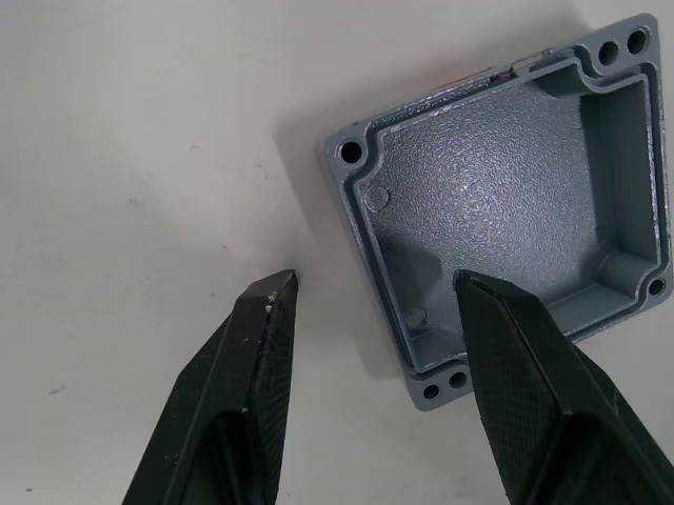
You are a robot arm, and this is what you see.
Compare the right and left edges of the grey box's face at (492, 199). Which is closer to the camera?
the left edge
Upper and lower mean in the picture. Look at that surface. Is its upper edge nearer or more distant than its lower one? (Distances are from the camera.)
nearer
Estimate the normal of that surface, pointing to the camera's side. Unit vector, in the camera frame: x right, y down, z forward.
(0.18, 0.28, -0.94)
